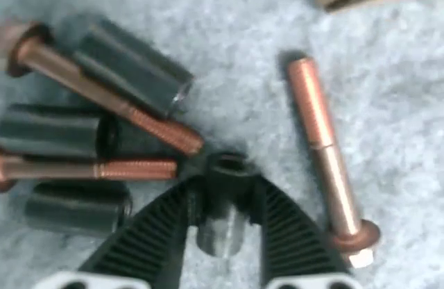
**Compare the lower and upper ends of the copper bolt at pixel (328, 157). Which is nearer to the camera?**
upper

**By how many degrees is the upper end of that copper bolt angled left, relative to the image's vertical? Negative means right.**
17

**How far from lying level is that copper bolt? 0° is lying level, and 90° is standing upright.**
1 degree

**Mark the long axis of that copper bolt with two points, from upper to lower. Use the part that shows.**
(298, 59) and (362, 266)

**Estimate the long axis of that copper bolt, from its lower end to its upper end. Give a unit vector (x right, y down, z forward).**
x=-0.35, y=-0.89, z=-0.28

